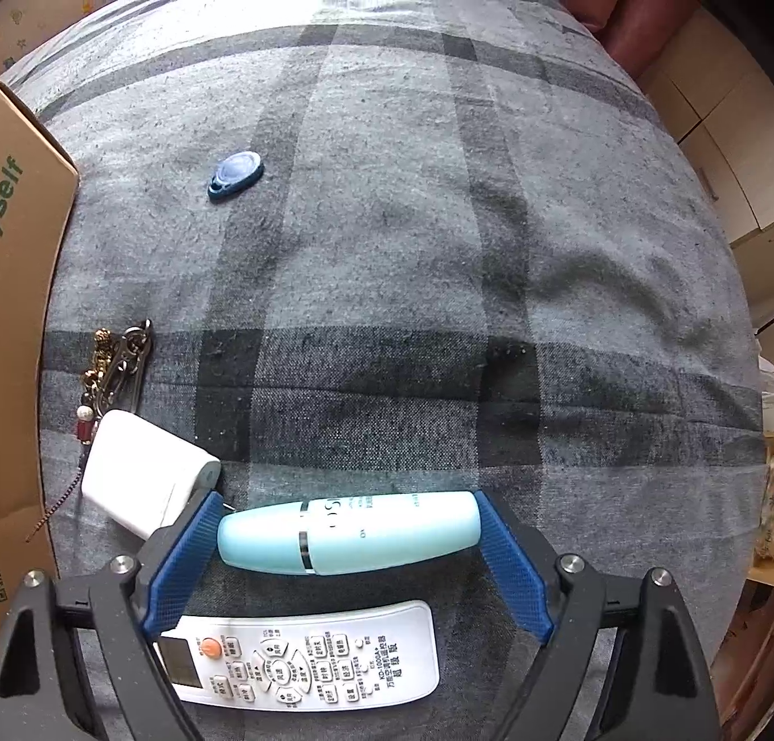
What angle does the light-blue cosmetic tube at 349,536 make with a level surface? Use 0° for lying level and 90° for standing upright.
0 degrees
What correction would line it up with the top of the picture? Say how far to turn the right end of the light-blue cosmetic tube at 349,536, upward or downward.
turn it downward by 5 degrees
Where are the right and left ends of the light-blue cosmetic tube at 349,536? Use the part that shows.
481,518 and 216,540
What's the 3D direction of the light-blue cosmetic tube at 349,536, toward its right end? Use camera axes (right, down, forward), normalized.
(0.99, -0.09, 0.10)
